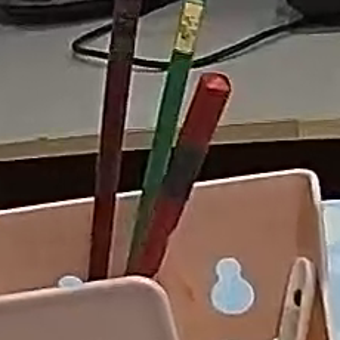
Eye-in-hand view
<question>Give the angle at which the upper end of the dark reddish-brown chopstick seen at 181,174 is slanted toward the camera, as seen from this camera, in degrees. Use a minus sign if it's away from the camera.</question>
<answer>38</answer>
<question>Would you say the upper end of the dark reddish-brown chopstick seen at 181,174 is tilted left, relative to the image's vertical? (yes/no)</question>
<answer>No.</answer>
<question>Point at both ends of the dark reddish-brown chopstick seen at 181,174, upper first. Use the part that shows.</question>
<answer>219,72 and 143,277</answer>
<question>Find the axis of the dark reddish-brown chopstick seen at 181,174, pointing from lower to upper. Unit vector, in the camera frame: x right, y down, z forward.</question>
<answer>(0.26, -0.75, -0.61)</answer>
